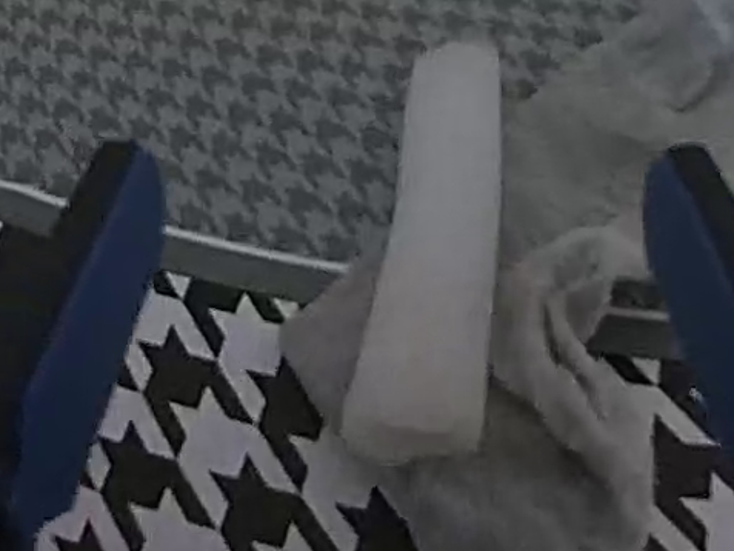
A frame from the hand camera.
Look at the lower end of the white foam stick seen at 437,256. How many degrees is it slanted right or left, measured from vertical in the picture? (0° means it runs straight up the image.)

8° left

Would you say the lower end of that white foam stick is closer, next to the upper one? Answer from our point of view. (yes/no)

yes

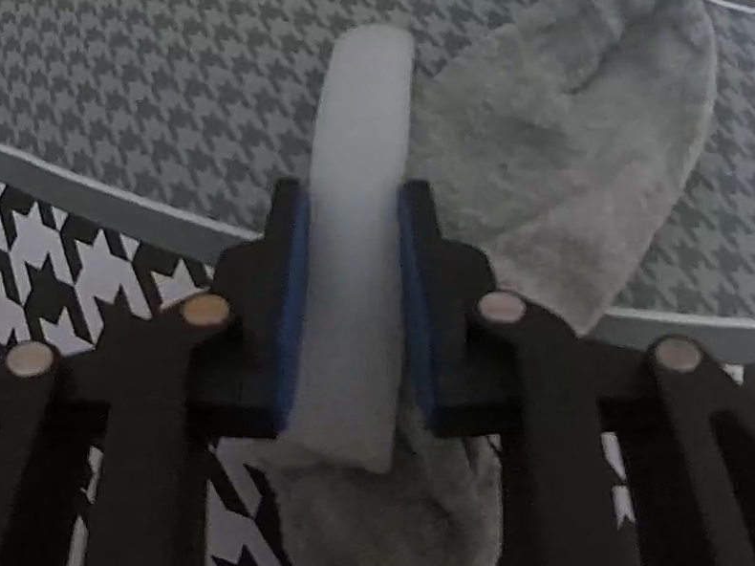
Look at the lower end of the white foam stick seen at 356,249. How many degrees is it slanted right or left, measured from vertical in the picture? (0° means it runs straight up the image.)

3° left

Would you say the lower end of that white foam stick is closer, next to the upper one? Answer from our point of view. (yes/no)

yes

